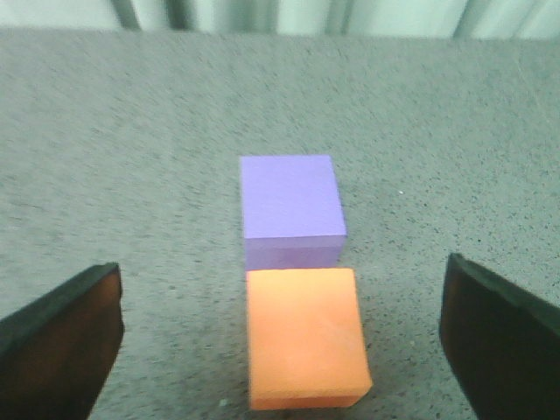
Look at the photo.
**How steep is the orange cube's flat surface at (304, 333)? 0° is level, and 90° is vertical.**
1 degree

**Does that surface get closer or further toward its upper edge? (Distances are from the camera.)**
further

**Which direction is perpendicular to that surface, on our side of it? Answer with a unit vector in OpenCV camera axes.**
[0.05, -0.53, -0.85]

